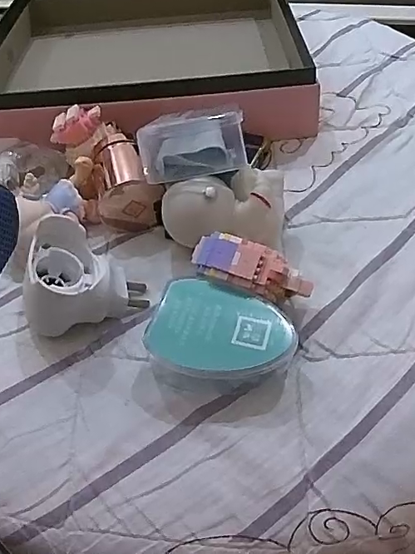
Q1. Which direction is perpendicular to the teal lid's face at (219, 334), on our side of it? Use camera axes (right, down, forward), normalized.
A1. [-0.01, -0.56, -0.83]

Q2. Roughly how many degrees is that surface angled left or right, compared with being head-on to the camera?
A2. 0°

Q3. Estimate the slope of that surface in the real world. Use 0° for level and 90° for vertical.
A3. 5°

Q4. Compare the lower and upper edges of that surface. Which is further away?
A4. Upper

